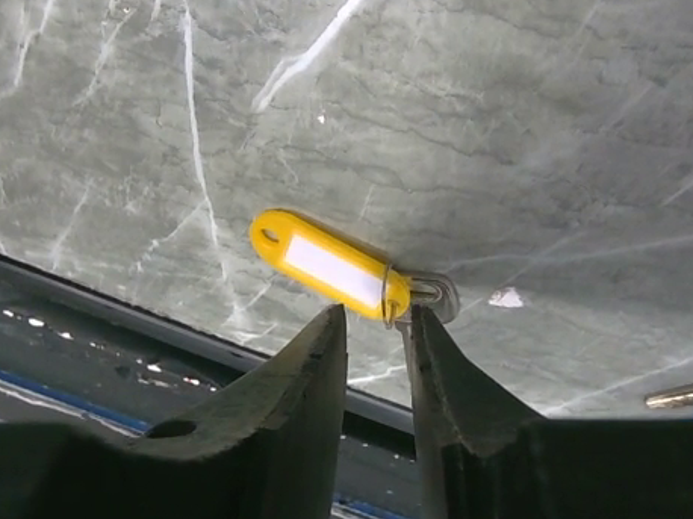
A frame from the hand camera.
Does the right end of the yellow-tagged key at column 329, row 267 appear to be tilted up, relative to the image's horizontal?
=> no
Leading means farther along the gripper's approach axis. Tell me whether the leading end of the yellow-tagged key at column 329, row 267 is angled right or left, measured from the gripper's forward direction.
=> left
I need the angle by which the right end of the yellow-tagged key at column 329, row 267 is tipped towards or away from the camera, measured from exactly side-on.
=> 2 deg towards the camera
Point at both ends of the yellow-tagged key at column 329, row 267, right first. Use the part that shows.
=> column 406, row 310 and column 251, row 224
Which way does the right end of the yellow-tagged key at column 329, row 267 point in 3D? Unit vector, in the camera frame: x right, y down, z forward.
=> x=0.87, y=0.48, z=-0.02
